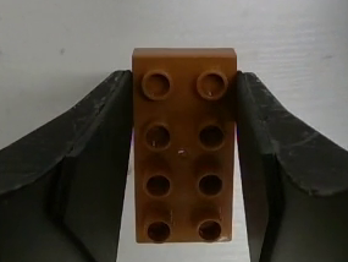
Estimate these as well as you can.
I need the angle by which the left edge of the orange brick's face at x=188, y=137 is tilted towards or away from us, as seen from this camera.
Away from us by 1 degree.
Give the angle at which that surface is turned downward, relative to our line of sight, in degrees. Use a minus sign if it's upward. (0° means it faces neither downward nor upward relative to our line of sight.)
25
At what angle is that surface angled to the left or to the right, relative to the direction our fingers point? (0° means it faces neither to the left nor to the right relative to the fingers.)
To the right by 1 degree.
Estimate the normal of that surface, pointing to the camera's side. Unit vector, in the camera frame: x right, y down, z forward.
(-0.04, 0.40, -0.91)
